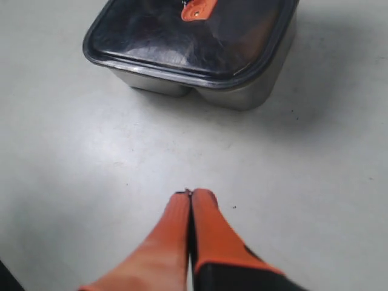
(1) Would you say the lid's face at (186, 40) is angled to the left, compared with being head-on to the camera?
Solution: Yep.
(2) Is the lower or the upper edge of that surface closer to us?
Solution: Lower.
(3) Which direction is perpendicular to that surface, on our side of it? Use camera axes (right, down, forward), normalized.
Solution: x=-0.38, y=-0.39, z=-0.84
